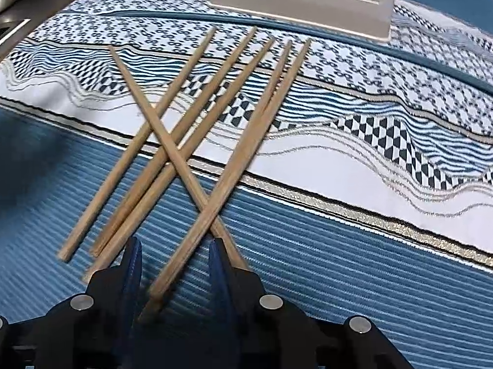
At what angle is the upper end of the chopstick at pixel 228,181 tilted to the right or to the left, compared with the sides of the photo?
to the right by 32 deg
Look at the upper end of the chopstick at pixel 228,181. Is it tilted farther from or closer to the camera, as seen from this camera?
farther from the camera
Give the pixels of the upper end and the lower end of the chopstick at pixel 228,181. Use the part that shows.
309,39 and 138,318
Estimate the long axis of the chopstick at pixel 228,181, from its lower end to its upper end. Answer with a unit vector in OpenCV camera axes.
x=0.43, y=-0.75, z=0.49
